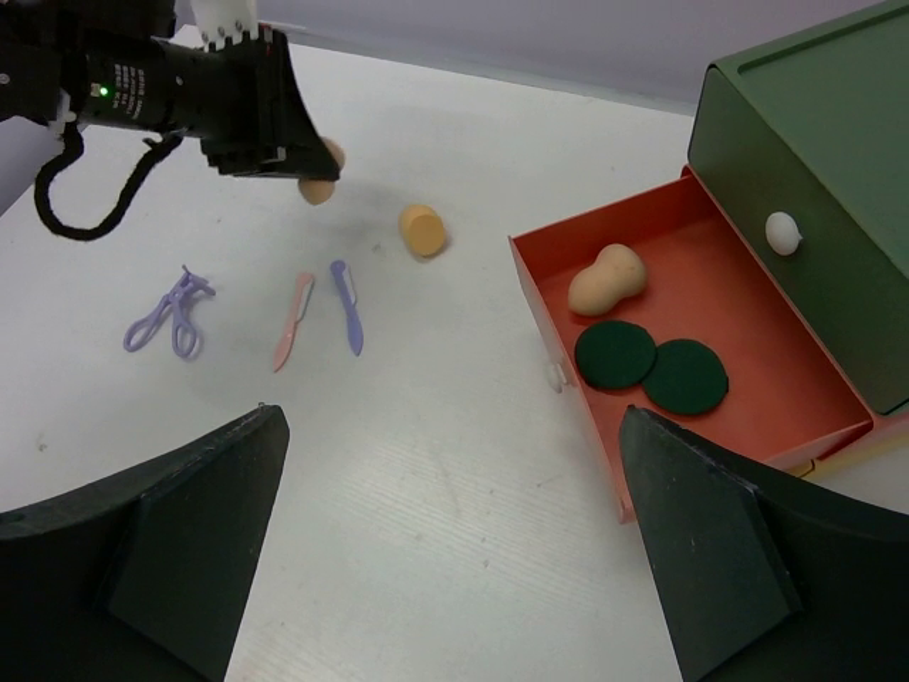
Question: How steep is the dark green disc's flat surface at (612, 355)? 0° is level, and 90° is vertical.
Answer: 7°

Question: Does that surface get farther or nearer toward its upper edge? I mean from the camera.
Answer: Farther

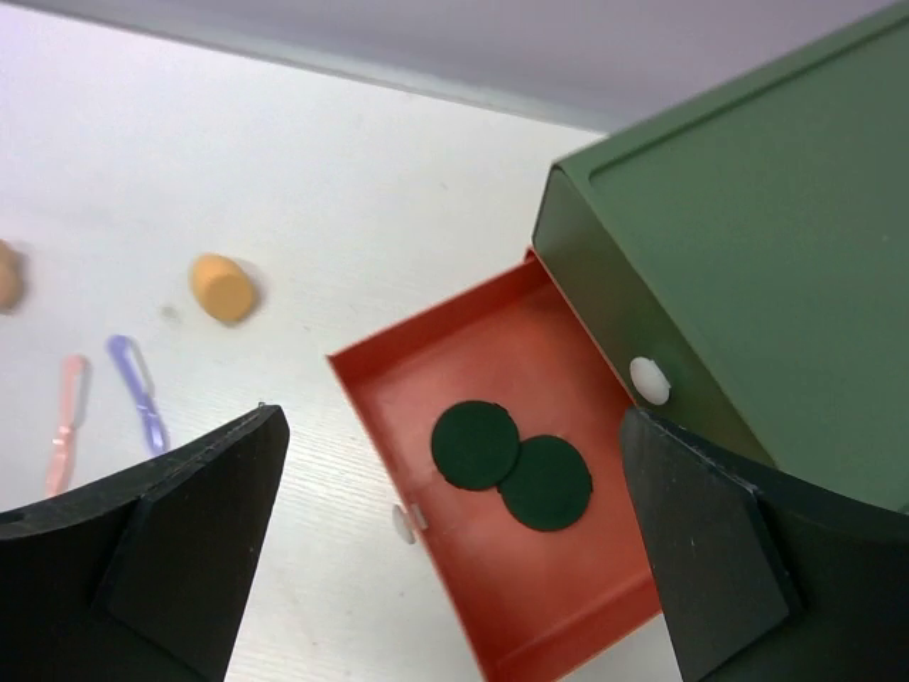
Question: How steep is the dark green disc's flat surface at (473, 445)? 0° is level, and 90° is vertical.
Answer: 5°

